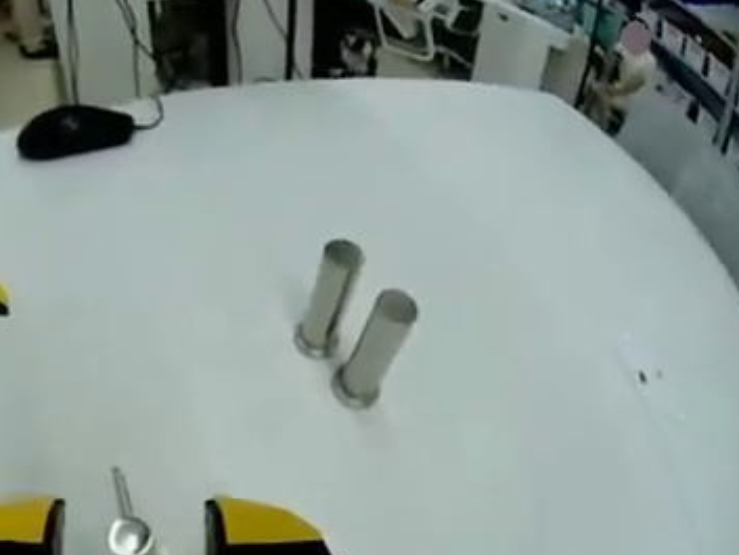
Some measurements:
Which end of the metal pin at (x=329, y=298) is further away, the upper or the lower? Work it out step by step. Ends: upper (x=346, y=240); lower (x=309, y=356)
Axis, lower to upper (right, down, forward): [0.28, -0.71, -0.64]
Result: the lower end
